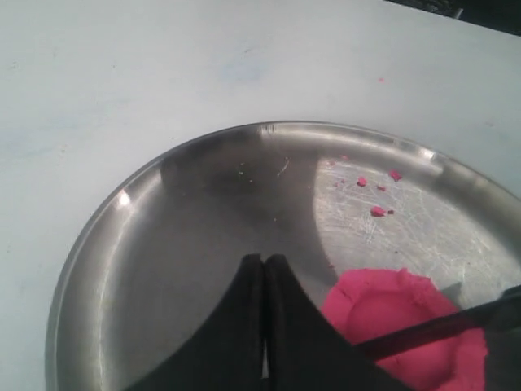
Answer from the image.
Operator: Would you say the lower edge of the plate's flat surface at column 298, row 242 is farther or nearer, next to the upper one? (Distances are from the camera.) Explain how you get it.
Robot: Normal (right, down, forward): [0.12, -0.72, -0.68]
Result: Nearer.
